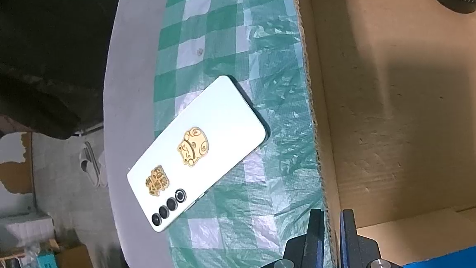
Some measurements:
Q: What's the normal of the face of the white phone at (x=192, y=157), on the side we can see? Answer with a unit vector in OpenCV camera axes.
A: (-0.38, -0.11, -0.92)
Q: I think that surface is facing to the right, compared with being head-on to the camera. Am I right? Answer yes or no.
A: no
